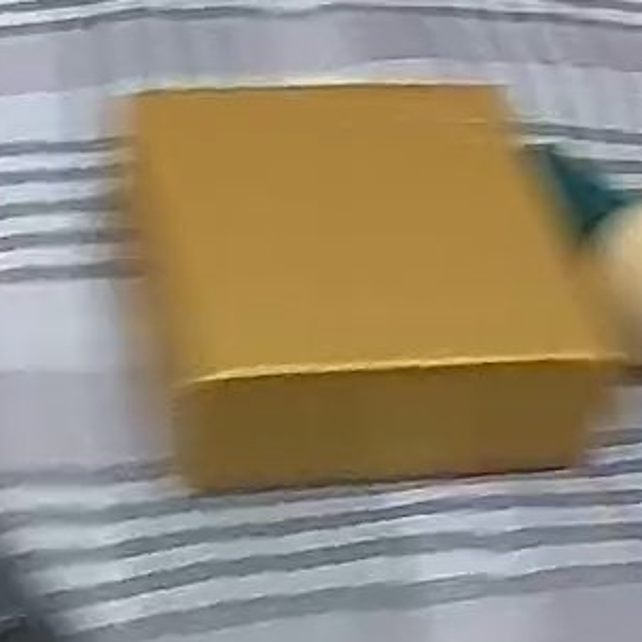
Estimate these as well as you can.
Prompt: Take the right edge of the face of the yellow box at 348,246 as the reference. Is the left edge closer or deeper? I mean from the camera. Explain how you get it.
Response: Normal (right, down, forward): (0.16, -0.67, -0.73)
Result: Closer.

